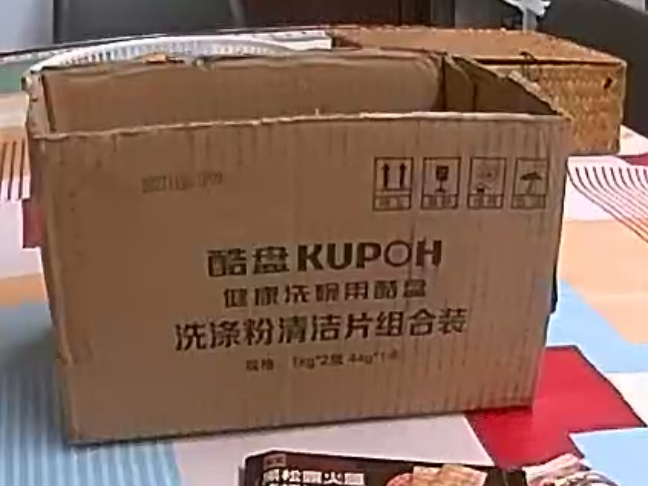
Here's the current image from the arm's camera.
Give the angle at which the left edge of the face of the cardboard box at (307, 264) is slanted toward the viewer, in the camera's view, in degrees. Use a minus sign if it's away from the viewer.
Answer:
13
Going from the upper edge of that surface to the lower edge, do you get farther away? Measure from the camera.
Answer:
Yes
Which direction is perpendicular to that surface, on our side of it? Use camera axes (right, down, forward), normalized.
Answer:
x=0.23, y=0.39, z=-0.89
